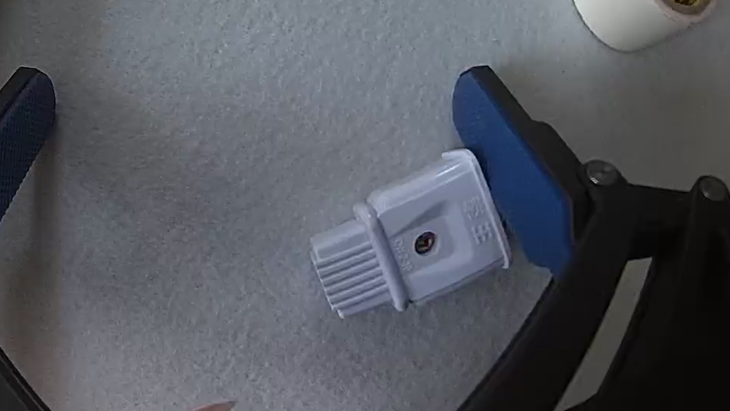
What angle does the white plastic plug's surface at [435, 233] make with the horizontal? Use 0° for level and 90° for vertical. 7°
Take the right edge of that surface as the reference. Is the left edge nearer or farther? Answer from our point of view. nearer
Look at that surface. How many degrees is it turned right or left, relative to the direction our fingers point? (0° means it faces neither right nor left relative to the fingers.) 11° left
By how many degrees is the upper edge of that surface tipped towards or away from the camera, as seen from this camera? 9° towards the camera
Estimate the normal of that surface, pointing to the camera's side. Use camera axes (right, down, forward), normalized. (0.10, 0.10, -0.99)
